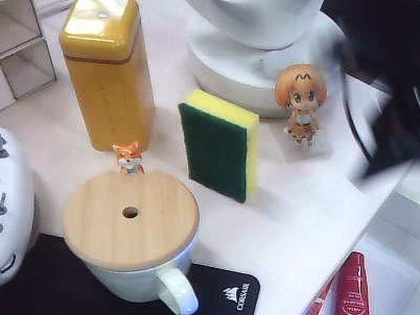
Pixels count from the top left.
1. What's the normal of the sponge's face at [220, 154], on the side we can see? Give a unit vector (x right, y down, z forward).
x=-0.50, y=0.61, z=-0.61
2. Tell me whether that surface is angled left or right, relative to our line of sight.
left
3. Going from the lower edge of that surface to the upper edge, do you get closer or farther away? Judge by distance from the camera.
closer
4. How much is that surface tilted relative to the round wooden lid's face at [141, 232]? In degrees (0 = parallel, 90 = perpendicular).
89 degrees
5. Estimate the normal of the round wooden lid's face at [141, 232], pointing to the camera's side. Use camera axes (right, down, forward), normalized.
x=-0.03, y=-0.71, z=-0.71
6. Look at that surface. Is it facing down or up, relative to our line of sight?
up
